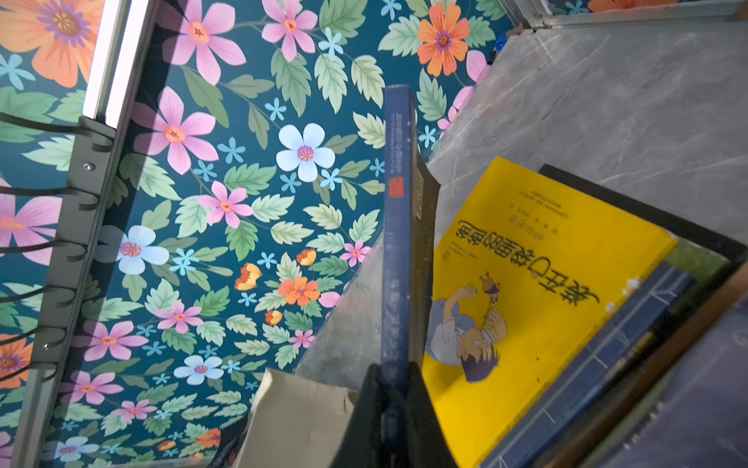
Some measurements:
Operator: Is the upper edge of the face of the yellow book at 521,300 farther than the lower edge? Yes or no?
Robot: Yes
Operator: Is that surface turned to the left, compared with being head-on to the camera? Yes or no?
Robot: Yes
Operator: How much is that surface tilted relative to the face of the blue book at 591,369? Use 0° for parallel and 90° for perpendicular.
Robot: 8°
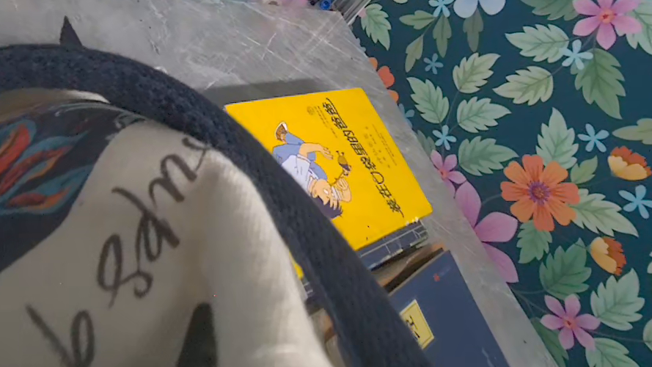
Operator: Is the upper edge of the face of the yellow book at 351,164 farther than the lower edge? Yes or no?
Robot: Yes
